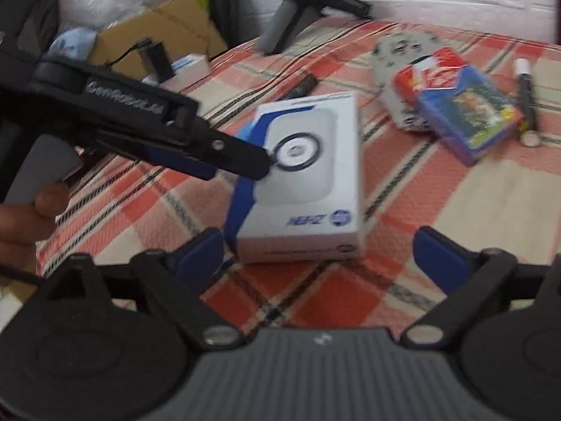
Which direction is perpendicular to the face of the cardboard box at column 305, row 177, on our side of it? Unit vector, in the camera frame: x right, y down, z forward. (-0.29, -0.57, -0.77)
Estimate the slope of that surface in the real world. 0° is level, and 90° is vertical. 9°
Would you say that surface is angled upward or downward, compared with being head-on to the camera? up
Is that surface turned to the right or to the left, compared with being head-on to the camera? left
